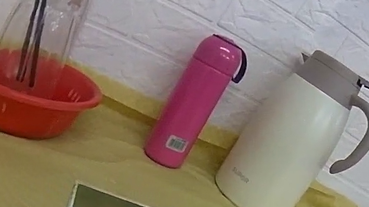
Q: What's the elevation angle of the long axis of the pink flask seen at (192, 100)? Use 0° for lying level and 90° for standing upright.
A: 85 degrees
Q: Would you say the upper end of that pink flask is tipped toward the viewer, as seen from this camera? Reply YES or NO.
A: YES
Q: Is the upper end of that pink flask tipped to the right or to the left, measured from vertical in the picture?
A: to the right
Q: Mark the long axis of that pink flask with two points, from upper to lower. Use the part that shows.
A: (228, 39) and (158, 163)
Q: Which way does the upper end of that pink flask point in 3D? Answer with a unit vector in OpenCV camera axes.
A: x=0.47, y=-0.87, z=-0.16
